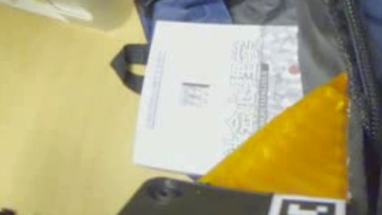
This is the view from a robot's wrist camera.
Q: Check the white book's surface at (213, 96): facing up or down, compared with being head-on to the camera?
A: up
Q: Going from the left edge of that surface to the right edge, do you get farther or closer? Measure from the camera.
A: closer
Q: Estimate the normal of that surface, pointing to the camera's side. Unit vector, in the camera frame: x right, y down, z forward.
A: (-0.41, -0.28, -0.87)
